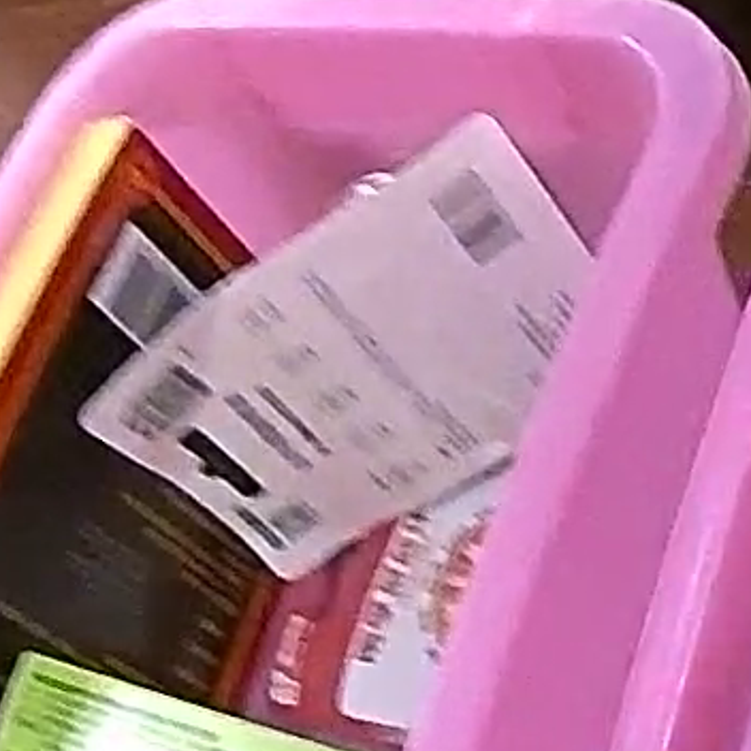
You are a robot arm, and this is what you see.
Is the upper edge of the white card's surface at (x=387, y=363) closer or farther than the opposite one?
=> Closer
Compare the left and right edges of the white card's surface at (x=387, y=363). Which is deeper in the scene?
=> Left
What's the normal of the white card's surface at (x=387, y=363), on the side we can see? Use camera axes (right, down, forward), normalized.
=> [-0.12, 0.67, -0.73]
